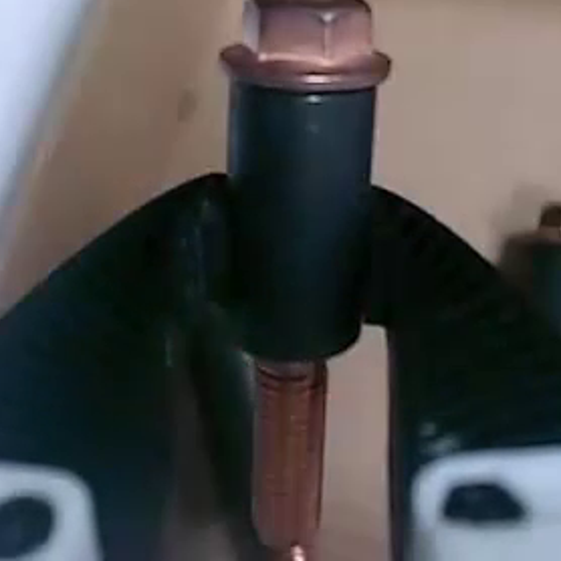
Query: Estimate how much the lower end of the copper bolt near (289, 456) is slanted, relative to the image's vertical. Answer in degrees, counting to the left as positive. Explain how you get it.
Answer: Ends: lower (286, 558); upper (292, 362)
Result: 2
